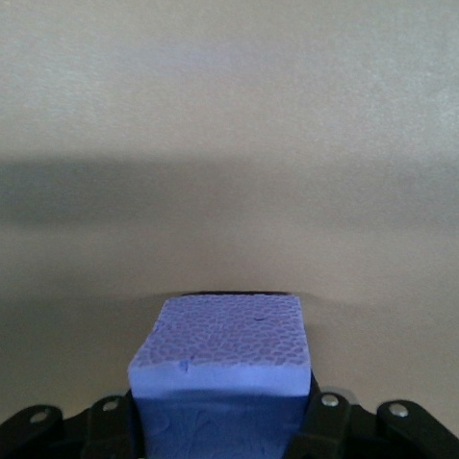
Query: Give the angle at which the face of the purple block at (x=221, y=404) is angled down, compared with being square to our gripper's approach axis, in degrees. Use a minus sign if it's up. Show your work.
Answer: Normal (right, down, forward): [-0.09, 0.17, -0.98]
Fingers: [0.06, -0.12, 0.99]
Result: 3
